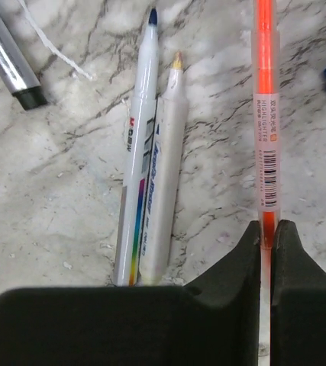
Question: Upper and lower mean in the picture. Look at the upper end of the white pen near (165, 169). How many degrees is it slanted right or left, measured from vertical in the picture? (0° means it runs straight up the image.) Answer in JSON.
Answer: {"direction": "right", "degrees": 7}

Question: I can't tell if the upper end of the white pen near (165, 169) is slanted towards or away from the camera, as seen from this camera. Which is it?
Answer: towards

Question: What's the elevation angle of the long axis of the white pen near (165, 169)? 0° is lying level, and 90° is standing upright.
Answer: 1 degree

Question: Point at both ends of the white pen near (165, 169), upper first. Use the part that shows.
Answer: (179, 52) and (151, 284)

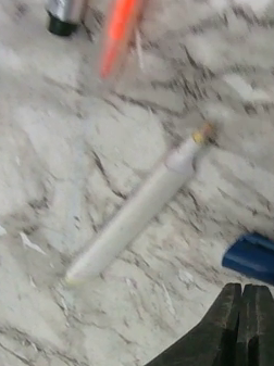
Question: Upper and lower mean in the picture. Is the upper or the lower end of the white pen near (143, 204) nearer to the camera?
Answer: upper

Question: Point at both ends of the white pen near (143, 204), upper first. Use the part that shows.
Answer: (212, 126) and (71, 287)

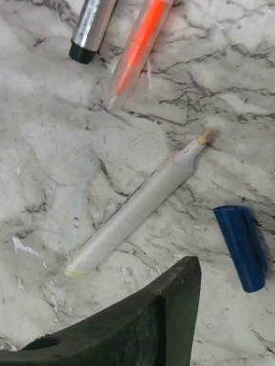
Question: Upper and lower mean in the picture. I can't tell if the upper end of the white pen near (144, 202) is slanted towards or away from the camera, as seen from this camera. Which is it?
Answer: towards

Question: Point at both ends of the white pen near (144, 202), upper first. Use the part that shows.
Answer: (212, 132) and (69, 277)

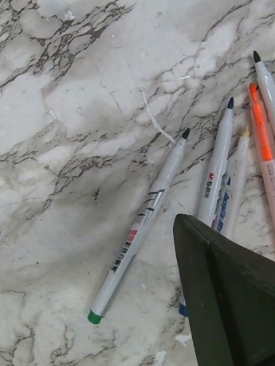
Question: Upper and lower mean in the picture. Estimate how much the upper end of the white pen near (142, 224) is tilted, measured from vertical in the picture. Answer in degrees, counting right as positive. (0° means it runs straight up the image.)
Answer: 27

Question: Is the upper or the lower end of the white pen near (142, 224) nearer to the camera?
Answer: upper

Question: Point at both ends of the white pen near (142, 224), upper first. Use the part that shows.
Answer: (190, 129) and (91, 322)

